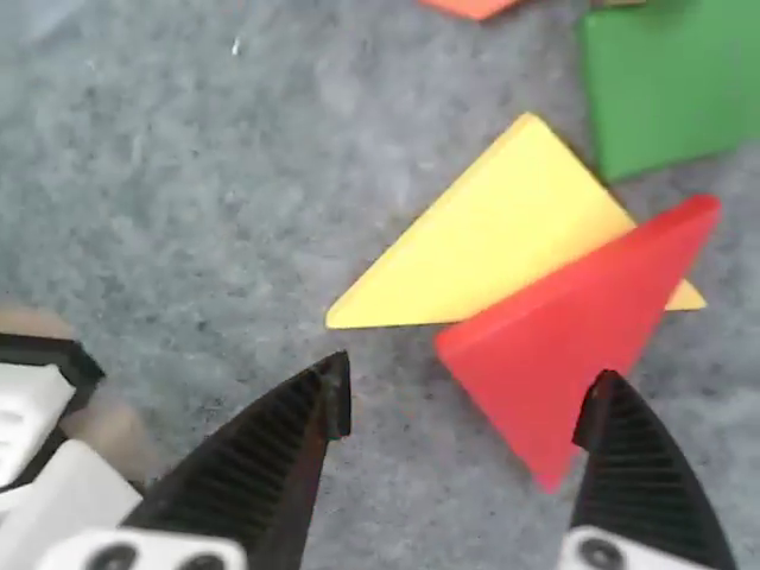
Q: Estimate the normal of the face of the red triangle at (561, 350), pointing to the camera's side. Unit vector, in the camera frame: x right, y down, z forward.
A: x=0.13, y=0.48, z=-0.87
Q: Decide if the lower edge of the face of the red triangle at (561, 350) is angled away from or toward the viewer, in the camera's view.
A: Away.
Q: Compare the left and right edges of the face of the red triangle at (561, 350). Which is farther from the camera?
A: Right.
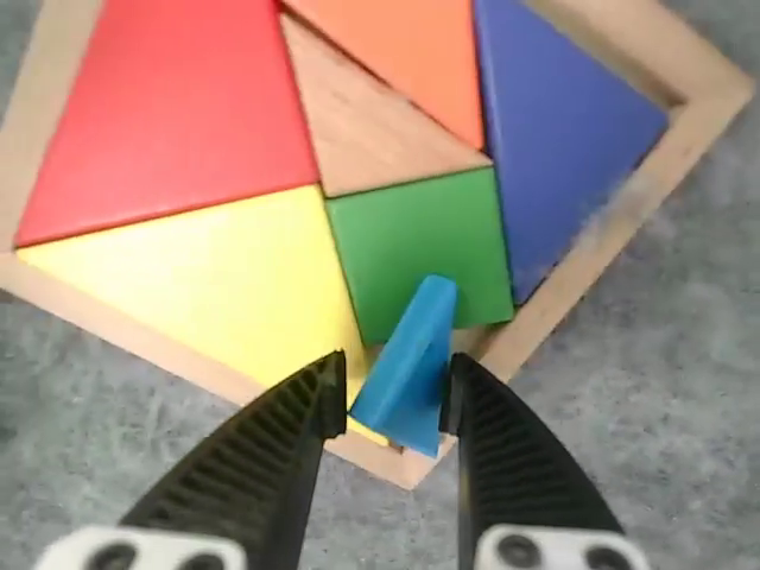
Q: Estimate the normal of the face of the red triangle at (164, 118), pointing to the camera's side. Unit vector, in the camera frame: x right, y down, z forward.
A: x=-0.05, y=0.33, z=-0.94
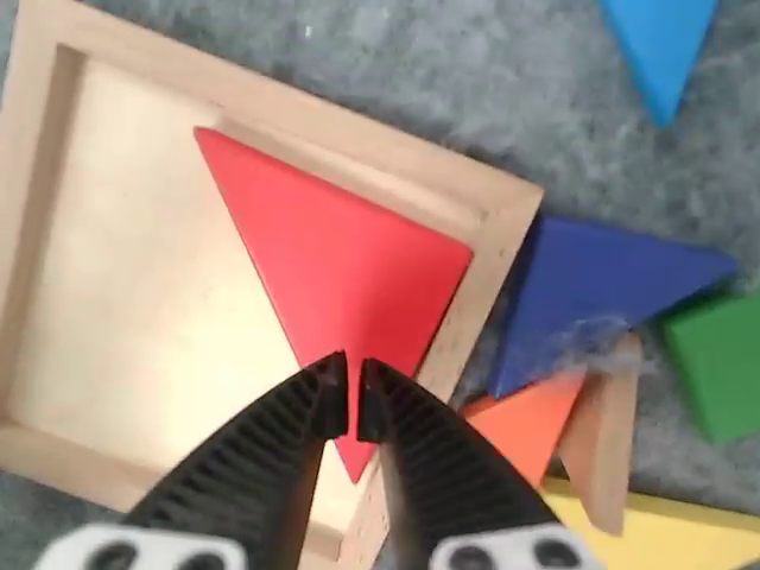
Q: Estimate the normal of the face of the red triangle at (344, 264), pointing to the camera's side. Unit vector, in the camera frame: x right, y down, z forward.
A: x=-0.09, y=0.21, z=-0.97
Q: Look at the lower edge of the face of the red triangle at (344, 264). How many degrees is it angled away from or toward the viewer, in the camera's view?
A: 10 degrees away.
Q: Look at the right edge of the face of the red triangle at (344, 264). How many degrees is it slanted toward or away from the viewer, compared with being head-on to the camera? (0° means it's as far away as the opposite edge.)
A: 9 degrees toward.
